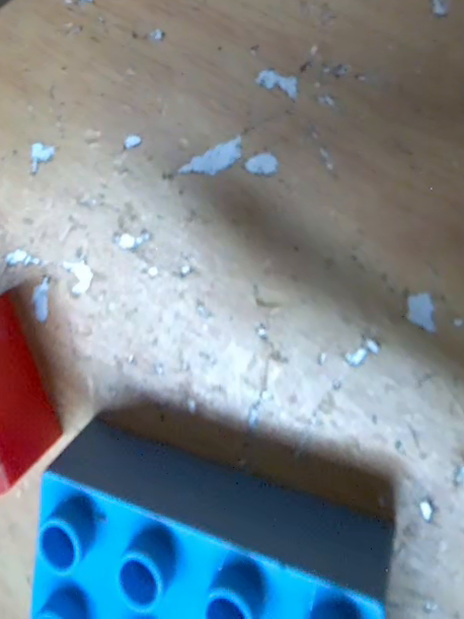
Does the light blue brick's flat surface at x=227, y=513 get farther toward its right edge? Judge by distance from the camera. Yes
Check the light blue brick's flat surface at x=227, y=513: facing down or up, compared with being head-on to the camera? Up
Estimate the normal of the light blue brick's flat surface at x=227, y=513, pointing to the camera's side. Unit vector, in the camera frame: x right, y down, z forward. [0.10, -0.92, -0.39]
